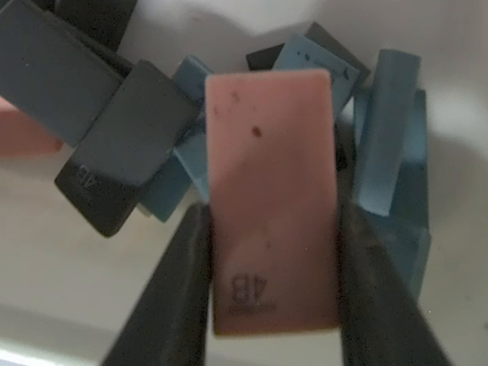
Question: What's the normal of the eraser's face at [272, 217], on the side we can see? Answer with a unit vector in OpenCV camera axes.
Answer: (-0.01, 0.20, -0.98)

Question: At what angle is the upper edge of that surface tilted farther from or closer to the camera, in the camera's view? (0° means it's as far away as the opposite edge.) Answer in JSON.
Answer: {"direction": "closer", "degrees": 15}

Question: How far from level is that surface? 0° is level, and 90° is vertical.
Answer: 6°

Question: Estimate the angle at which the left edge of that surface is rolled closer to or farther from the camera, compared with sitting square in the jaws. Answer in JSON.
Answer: {"direction": "closer", "degrees": 2}

